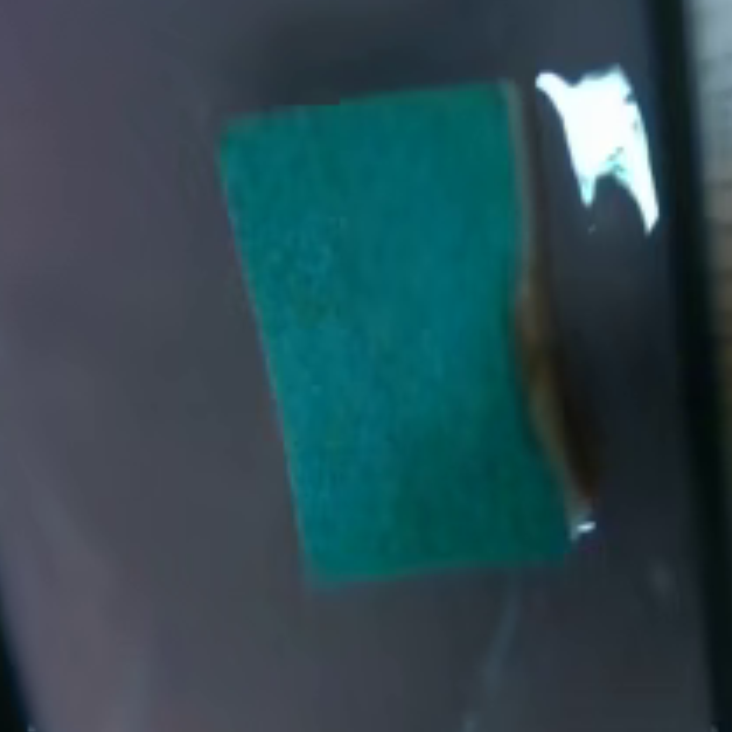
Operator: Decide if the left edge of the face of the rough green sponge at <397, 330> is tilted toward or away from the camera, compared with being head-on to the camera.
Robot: Away
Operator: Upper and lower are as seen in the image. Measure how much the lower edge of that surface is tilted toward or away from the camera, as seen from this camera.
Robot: 9° away
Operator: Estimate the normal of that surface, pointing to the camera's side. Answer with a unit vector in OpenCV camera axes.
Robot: [-0.26, 0.19, -0.95]
